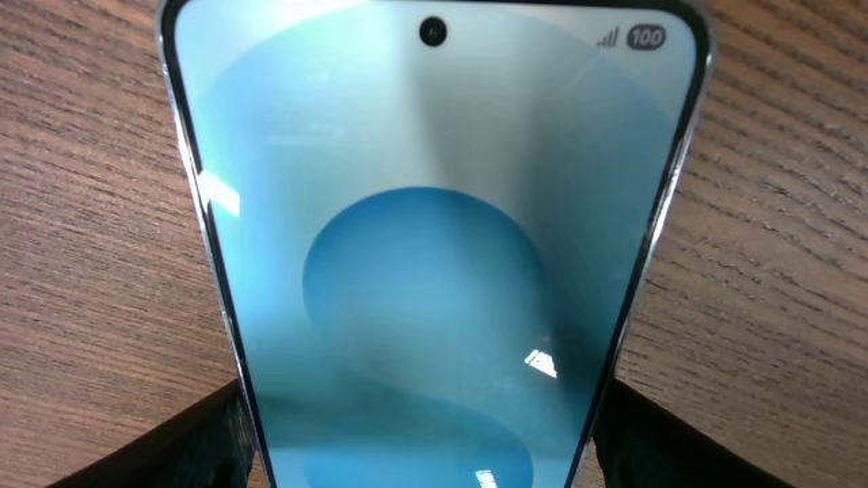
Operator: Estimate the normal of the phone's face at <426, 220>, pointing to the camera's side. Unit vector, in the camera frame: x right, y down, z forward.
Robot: [0.01, 0.43, -0.90]
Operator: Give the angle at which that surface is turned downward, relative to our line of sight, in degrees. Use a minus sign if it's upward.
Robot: 22
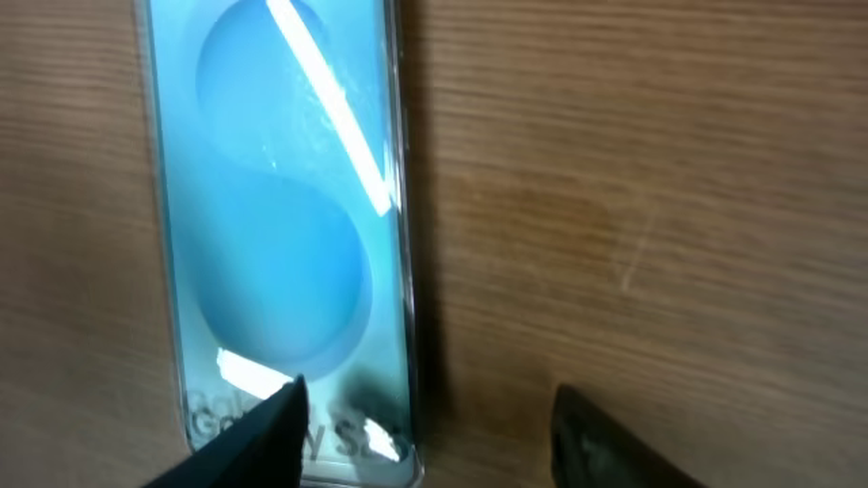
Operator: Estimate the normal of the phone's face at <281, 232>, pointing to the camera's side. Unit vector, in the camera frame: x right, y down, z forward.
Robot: [-0.28, 0.07, -0.96]
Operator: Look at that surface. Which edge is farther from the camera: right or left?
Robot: left
